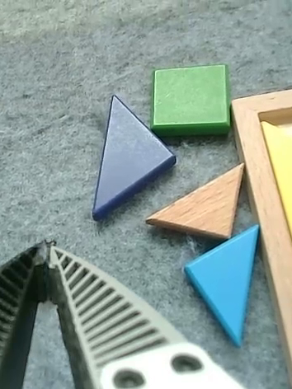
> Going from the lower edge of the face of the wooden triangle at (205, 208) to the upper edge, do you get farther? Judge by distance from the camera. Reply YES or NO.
YES
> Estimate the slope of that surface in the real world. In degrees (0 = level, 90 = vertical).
0°
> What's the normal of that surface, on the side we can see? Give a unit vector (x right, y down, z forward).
[-0.07, -0.37, -0.93]
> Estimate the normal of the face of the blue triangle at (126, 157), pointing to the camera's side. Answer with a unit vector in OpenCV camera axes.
[-0.07, -0.37, -0.93]
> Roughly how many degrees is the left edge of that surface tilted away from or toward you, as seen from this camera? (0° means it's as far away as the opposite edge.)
8° away
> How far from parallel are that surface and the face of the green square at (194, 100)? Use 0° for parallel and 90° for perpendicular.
1°
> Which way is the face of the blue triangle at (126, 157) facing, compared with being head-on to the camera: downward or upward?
Up
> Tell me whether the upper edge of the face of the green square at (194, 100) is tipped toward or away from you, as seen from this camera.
Away
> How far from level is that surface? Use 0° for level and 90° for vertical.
0°
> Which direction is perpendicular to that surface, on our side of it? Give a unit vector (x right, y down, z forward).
[-0.08, -0.37, -0.93]
